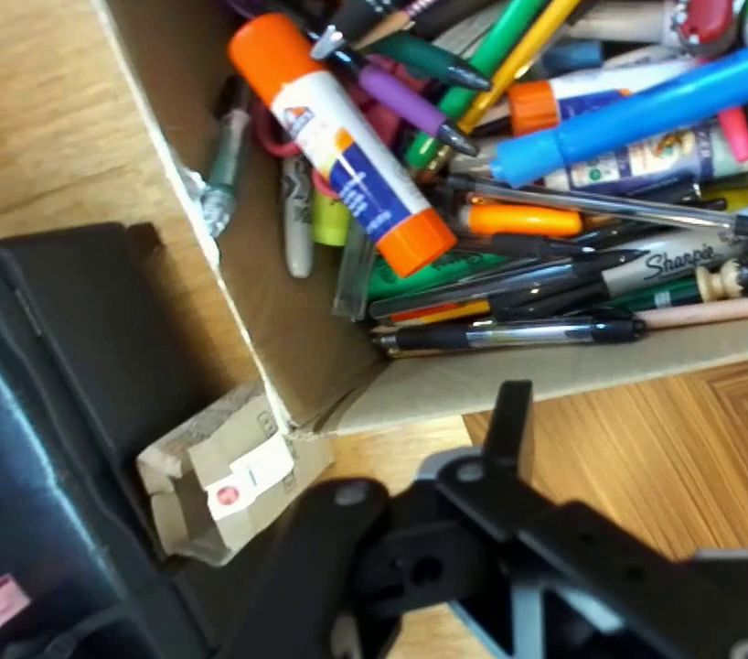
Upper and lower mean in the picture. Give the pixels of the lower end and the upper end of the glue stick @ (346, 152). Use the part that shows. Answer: (431, 261) and (246, 23)
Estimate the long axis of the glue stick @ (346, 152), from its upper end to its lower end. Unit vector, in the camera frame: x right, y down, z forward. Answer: (0.60, 0.79, -0.07)
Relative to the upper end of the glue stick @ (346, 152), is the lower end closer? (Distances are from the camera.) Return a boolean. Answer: true
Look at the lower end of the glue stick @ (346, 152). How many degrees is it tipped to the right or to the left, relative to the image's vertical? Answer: 38 deg right
